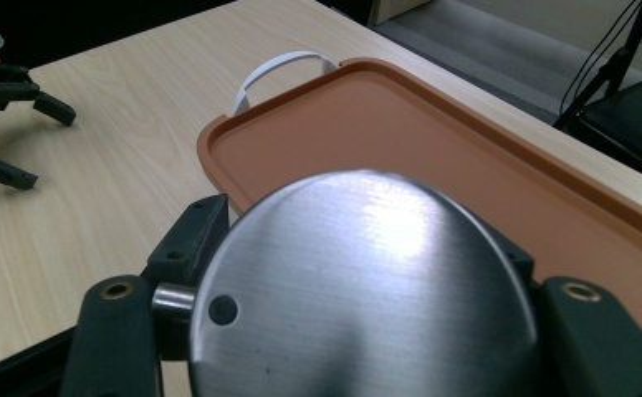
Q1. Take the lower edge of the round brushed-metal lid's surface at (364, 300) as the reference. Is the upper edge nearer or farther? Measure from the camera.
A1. farther

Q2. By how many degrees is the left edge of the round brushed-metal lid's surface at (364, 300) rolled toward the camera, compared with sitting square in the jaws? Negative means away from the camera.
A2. -1

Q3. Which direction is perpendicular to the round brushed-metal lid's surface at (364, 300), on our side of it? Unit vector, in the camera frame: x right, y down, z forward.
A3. [0.06, -0.43, -0.90]

